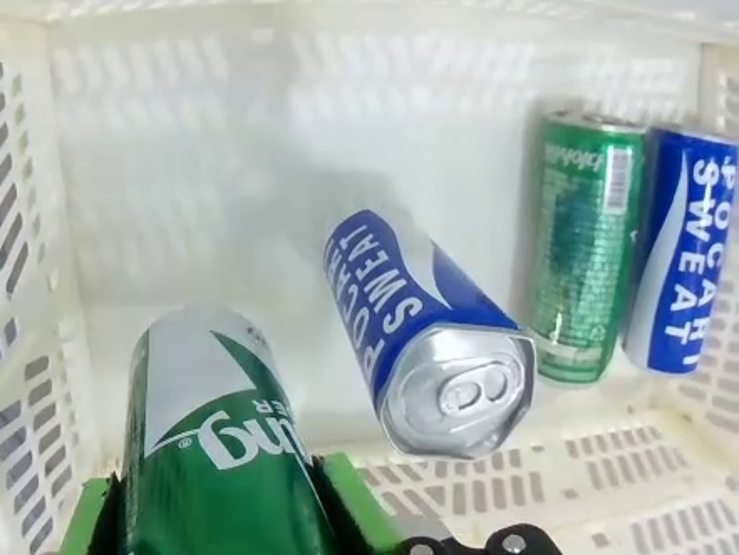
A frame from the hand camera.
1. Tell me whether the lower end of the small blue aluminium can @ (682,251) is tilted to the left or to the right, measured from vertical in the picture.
left
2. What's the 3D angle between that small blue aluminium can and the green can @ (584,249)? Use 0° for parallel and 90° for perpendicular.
3°
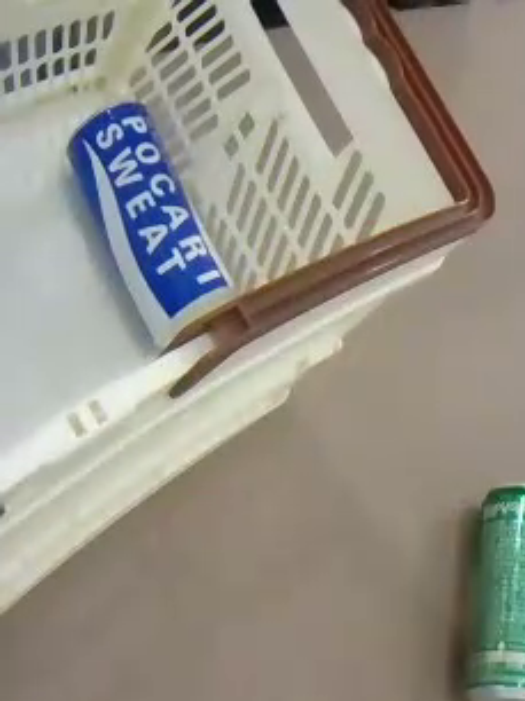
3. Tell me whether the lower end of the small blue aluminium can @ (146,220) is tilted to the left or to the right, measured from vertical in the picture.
right
